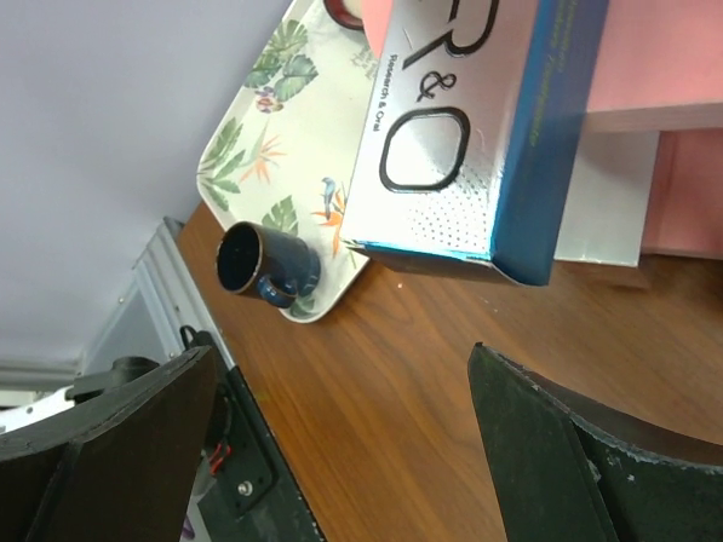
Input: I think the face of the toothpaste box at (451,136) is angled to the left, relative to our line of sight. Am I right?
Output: yes
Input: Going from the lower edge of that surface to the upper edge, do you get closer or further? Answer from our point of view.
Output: further
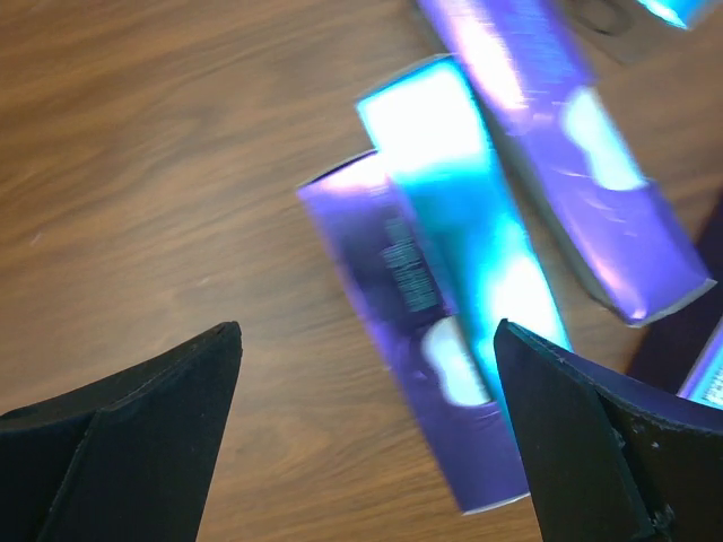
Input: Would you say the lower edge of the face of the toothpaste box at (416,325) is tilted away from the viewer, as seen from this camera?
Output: yes
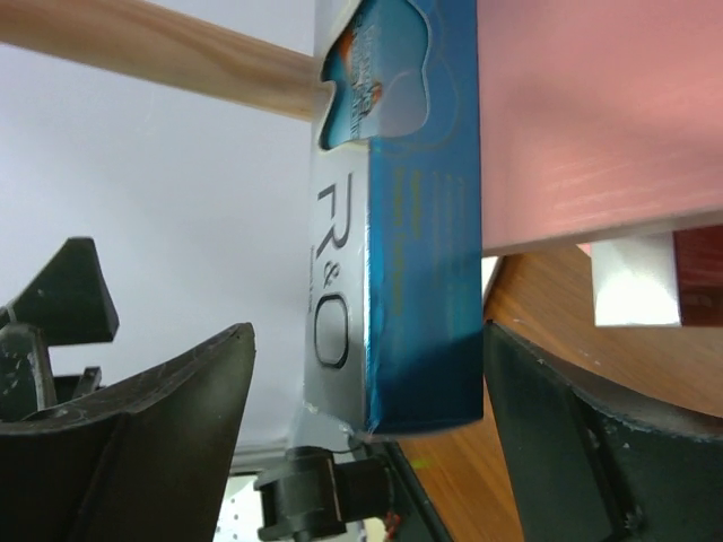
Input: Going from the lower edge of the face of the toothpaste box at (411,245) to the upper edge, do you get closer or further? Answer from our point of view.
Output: further
